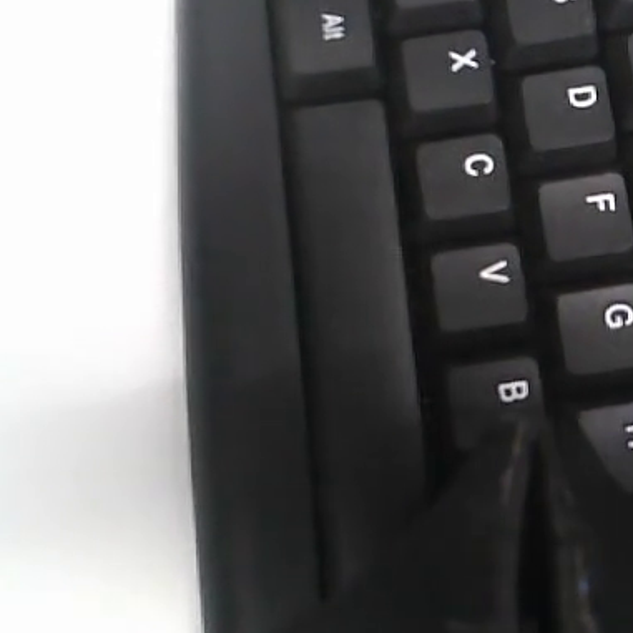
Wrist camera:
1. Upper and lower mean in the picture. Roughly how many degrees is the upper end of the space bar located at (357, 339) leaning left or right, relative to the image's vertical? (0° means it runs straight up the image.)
5 deg left
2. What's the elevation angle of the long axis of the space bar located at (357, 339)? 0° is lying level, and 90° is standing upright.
0 deg
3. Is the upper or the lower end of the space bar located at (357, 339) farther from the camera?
upper
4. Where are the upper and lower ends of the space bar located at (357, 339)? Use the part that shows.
(337, 102) and (376, 582)
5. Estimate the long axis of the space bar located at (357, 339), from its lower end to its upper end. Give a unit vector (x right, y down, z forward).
[-0.07, -0.98, 0.19]
